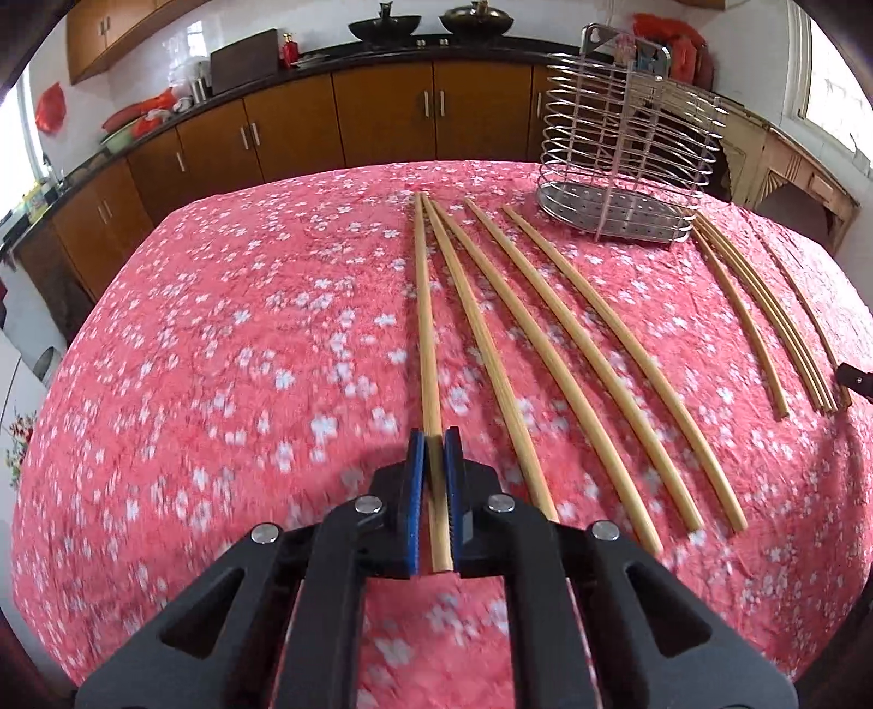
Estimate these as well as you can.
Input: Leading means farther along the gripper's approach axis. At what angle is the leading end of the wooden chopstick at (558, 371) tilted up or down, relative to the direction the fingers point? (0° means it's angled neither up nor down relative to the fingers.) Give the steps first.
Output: Ends: upper (434, 200); lower (658, 554)
Axis, lower to upper (right, down, forward): [-0.33, -0.74, 0.58]
Fingers: [-0.01, -0.26, 0.96]
Result: Up by 36 deg.
